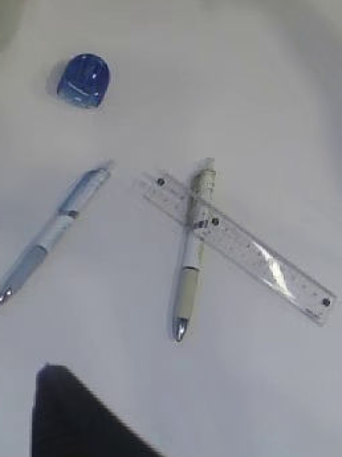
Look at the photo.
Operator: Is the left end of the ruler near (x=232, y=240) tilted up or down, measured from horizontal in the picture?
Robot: Up
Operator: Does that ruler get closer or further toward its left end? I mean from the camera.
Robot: Closer
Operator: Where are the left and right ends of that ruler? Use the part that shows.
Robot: (x=144, y=174) and (x=331, y=315)
